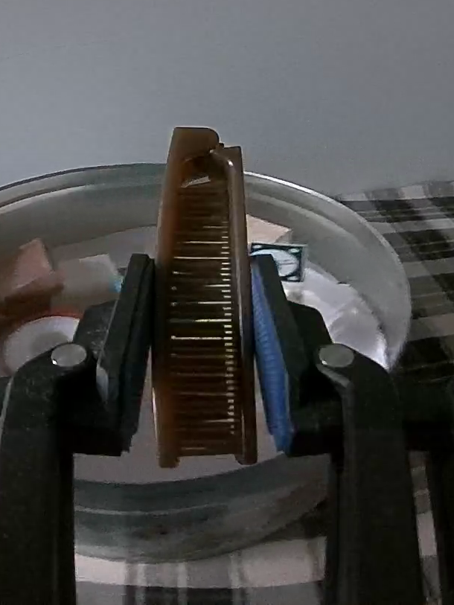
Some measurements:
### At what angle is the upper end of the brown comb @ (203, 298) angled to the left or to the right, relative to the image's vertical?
0°

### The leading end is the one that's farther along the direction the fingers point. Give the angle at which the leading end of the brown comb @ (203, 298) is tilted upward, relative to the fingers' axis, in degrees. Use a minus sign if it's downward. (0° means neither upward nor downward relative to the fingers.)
38

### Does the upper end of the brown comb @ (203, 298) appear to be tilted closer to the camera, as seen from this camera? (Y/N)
N

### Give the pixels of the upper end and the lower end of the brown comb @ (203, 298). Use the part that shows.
(204, 127) and (202, 467)

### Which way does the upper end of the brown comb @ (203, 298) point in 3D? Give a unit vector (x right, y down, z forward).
(-0.02, -0.95, 0.31)

